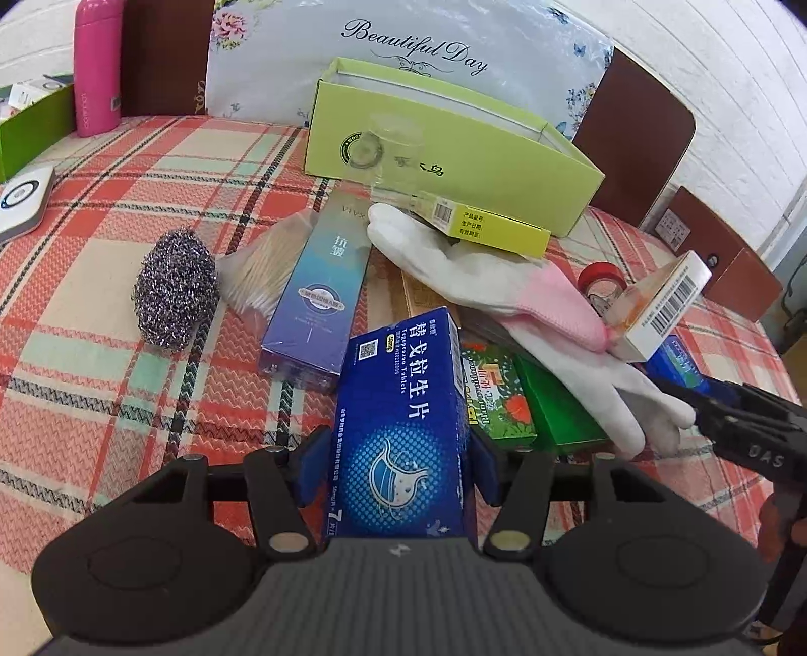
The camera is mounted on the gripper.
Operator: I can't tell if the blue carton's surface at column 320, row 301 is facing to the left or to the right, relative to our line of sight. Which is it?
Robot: Right.
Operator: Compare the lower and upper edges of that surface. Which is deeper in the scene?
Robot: Upper.
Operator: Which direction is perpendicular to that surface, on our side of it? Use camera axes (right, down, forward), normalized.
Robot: x=0.42, y=-0.57, z=-0.71
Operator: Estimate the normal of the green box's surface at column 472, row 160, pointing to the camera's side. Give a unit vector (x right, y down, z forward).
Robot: x=0.06, y=0.79, z=-0.61
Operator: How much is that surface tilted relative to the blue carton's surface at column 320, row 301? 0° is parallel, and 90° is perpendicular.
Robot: 89°.
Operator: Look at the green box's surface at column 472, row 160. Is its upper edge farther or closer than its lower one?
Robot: Closer.
